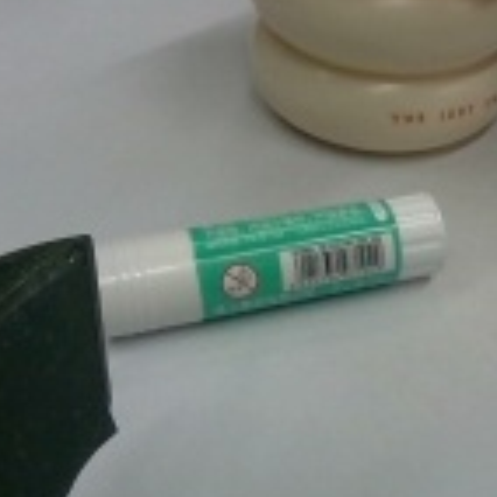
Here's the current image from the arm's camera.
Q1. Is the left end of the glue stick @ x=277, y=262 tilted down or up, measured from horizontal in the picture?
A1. Down

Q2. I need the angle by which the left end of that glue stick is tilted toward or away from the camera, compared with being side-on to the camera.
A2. Toward by 10 degrees

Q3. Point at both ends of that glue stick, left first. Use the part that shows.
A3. x=99, y=295 and x=443, y=231

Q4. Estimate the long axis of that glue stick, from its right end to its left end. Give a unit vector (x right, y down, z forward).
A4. x=-0.98, y=0.18, z=-0.13

